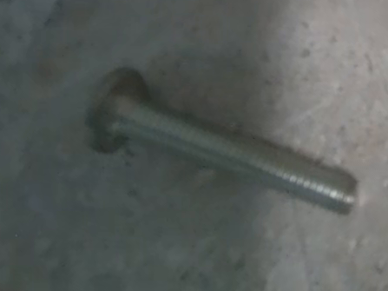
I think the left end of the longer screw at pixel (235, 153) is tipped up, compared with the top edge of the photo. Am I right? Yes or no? yes
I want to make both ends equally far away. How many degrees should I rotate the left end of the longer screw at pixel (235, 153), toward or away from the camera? turn it 22° toward the camera
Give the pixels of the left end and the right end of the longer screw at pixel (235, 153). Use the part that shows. (92, 101) and (356, 198)
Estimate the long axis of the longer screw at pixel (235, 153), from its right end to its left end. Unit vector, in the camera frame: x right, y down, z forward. [-0.84, -0.34, 0.42]
